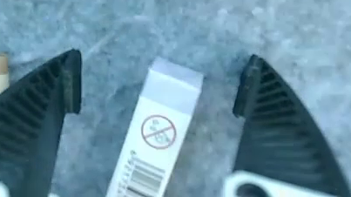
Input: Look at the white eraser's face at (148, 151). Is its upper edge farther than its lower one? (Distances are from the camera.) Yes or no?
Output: no
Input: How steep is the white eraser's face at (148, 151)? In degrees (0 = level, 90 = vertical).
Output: 4°
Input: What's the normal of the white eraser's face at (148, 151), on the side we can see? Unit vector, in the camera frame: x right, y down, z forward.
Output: (-0.12, 0.34, -0.93)
